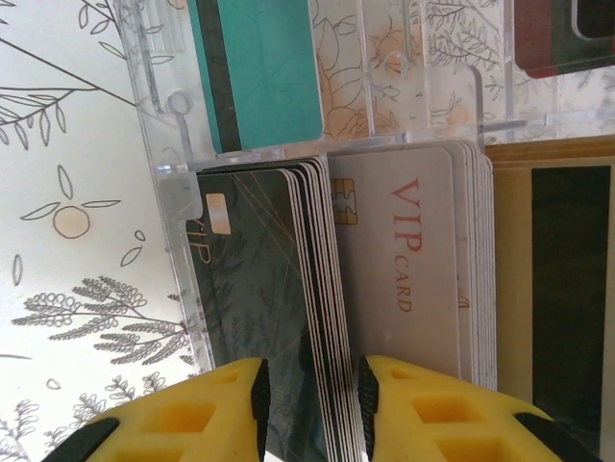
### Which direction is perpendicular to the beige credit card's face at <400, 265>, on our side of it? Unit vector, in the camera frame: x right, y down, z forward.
x=-0.63, y=0.24, z=-0.74

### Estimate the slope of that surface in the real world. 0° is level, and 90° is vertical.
68°

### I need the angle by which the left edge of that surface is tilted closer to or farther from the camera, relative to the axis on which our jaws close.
farther by 39°

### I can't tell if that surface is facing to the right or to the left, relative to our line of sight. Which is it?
left

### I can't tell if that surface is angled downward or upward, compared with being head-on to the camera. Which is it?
down

